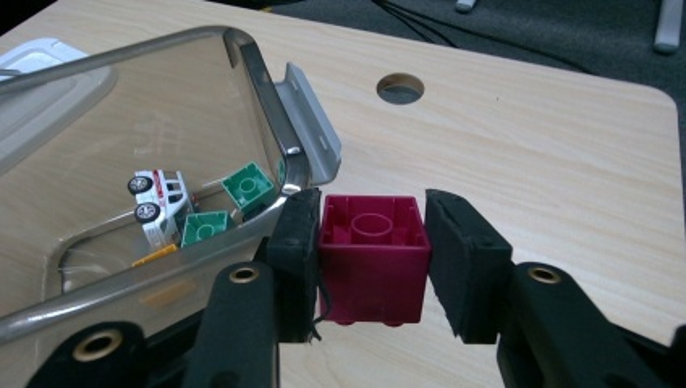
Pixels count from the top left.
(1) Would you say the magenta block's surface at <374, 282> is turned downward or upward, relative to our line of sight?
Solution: Down.
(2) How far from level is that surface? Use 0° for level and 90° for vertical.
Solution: 56°.
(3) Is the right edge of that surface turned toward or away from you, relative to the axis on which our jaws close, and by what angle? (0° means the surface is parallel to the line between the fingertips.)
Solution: Toward by 1°.
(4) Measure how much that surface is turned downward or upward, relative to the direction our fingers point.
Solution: Down by 4°.
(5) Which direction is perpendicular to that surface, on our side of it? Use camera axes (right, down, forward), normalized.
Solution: [-0.01, 0.38, -0.92]
